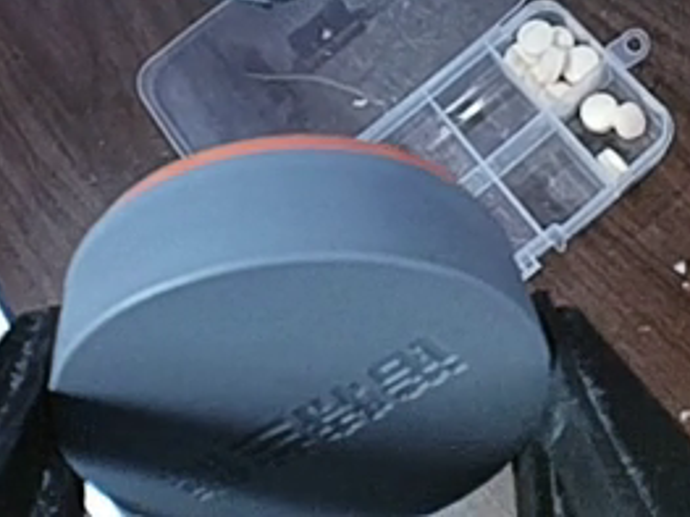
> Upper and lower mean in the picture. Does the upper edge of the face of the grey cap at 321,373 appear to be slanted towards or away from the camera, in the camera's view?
towards
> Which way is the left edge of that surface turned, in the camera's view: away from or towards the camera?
towards
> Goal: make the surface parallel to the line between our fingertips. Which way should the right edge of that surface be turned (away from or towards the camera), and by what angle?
turn it 4 degrees towards the camera
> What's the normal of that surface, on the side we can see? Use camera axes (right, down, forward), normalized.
[0.12, 0.63, -0.77]
